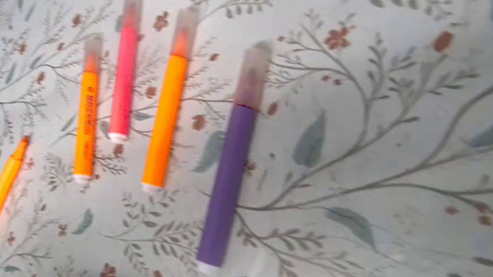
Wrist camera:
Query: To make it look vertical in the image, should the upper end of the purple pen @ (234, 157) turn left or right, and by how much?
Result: turn it left by 13°
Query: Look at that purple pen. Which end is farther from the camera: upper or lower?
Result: upper
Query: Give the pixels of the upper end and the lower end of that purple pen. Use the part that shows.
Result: (260, 42) and (207, 271)
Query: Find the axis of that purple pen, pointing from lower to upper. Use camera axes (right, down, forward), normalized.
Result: [0.22, -0.95, 0.22]
